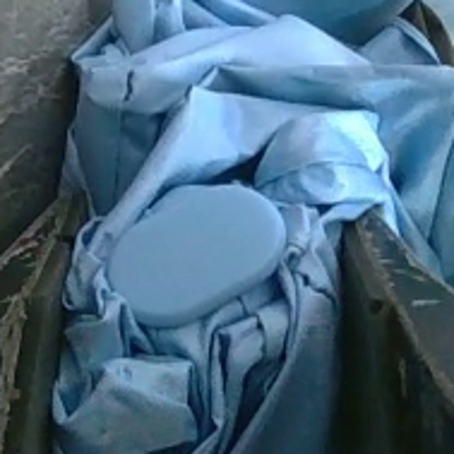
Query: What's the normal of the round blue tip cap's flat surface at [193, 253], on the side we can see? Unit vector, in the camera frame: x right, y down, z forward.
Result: x=-0.13, y=-0.51, z=-0.85
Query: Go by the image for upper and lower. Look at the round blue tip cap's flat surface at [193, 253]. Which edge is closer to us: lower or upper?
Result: lower
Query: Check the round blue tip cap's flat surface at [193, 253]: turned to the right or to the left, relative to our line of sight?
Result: left
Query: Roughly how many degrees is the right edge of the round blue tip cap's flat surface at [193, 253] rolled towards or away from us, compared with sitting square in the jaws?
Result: 7 deg towards
